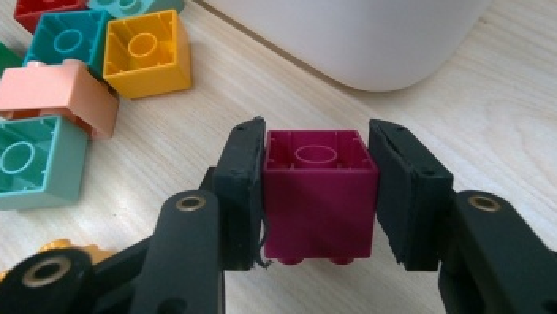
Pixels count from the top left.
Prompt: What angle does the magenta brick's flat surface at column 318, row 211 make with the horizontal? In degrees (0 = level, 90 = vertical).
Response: 40°

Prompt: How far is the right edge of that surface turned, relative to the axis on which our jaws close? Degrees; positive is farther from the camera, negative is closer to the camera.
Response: 0

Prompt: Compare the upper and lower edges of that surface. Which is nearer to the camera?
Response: Upper

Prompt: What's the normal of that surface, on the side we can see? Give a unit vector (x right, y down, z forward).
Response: (-0.02, 0.33, -0.94)

